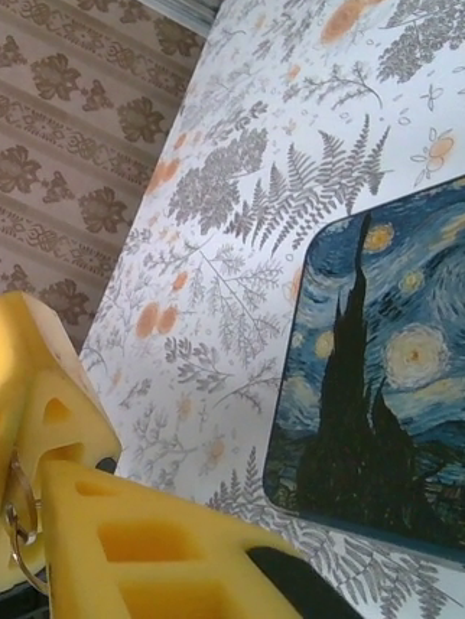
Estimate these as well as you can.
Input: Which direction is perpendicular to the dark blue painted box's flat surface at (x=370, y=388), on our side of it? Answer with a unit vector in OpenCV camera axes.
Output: x=-0.78, y=-0.36, z=-0.52
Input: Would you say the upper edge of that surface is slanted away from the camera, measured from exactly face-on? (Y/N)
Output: Y
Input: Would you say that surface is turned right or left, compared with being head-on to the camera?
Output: left
